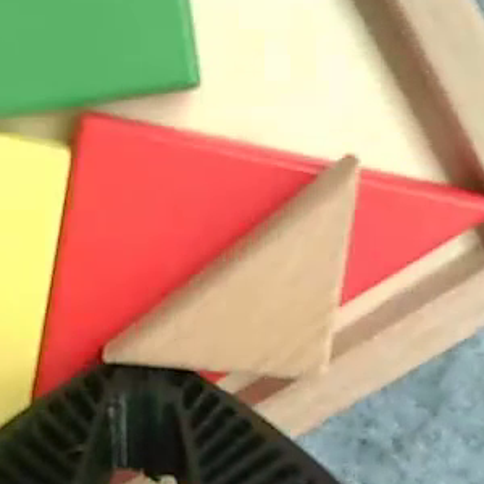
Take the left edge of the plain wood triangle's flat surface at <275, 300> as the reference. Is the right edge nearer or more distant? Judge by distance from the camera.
more distant
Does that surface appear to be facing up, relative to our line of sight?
no
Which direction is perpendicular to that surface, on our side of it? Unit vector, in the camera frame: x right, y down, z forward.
[0.14, 0.32, -0.94]
